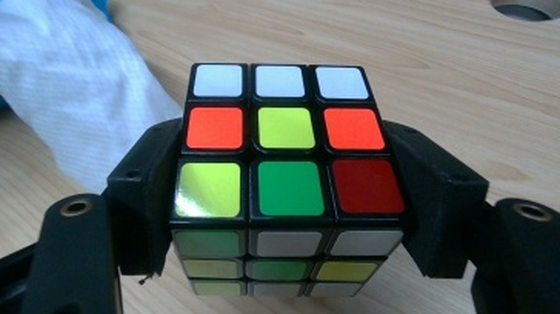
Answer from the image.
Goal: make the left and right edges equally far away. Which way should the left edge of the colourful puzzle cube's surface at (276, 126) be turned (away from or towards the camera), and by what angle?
turn it away from the camera by 7°
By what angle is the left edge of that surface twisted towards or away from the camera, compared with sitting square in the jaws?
towards by 1°
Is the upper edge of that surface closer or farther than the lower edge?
farther
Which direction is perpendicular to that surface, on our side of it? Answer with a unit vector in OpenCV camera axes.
[0.10, -0.53, -0.84]
